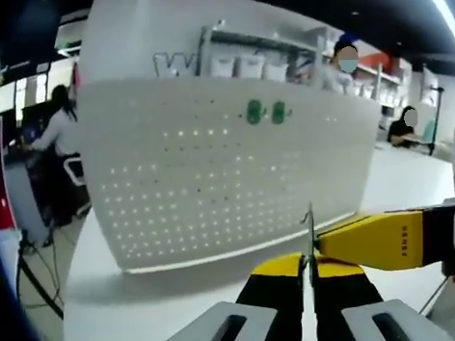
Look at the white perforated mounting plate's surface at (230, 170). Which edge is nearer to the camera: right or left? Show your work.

Normal (right, down, forward): x=0.28, y=0.35, z=-0.89
Result: the left edge

